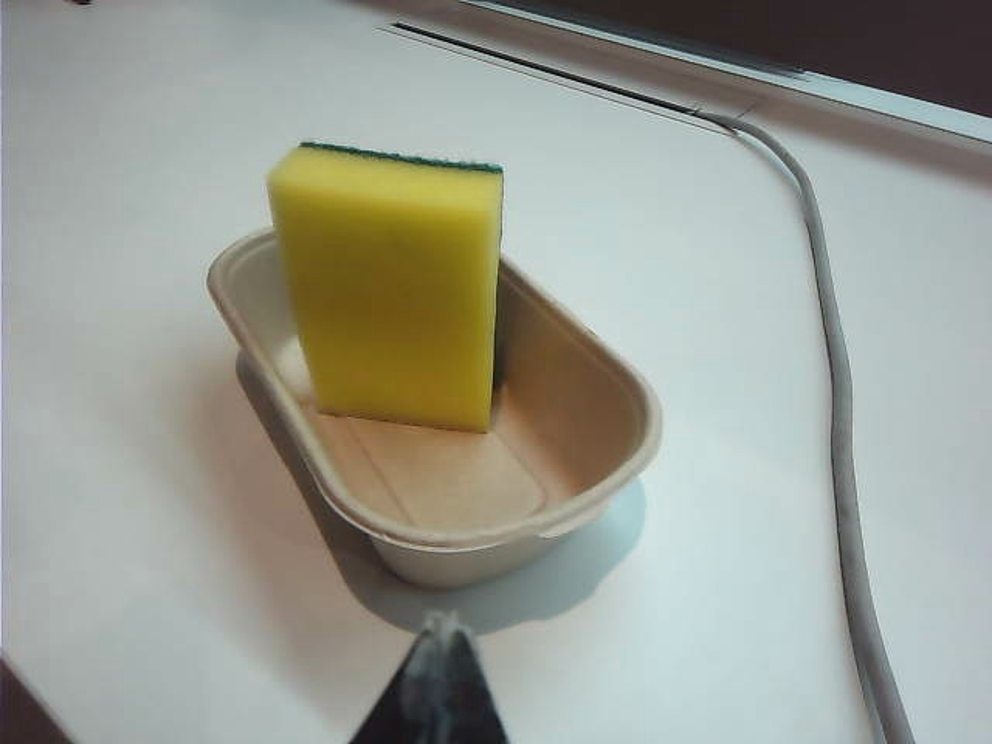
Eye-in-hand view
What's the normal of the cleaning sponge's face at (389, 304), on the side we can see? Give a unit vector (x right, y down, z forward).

x=-0.12, y=0.70, z=-0.71

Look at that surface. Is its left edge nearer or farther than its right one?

Farther.

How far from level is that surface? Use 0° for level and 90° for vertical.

85 deg.

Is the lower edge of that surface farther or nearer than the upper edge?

Farther.

